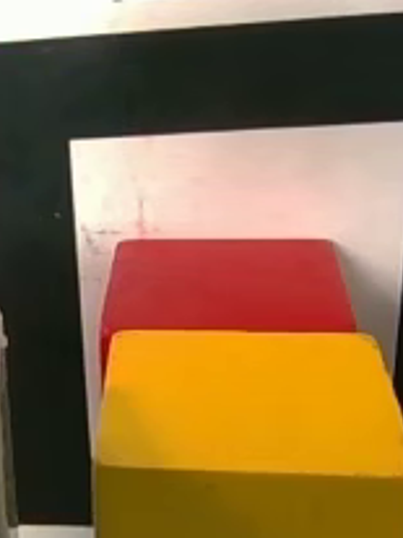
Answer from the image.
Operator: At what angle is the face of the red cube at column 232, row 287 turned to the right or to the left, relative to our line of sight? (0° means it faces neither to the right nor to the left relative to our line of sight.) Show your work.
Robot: Normal (right, down, forward): x=0.01, y=-0.92, z=-0.40
Result: to the right by 4 degrees
